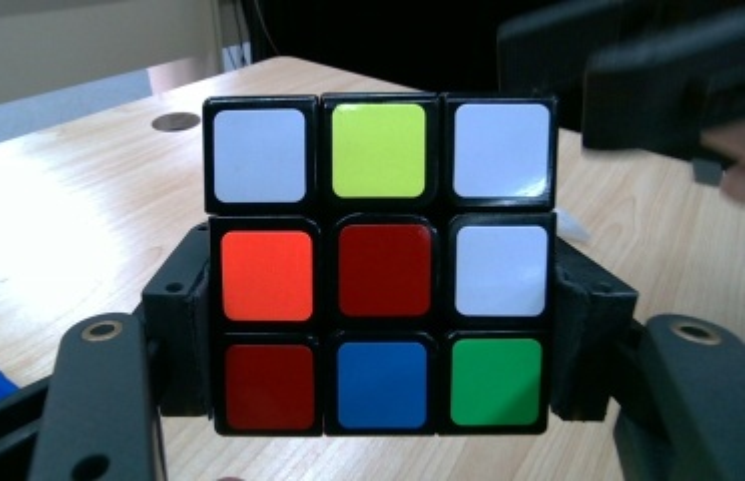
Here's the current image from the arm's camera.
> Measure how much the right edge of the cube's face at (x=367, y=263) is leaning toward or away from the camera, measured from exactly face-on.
4 degrees away
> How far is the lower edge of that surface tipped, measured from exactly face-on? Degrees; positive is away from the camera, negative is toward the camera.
8
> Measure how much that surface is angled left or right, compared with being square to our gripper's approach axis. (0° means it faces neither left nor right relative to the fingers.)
2 degrees left
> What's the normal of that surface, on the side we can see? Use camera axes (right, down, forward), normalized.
(0.09, 0.09, -0.99)
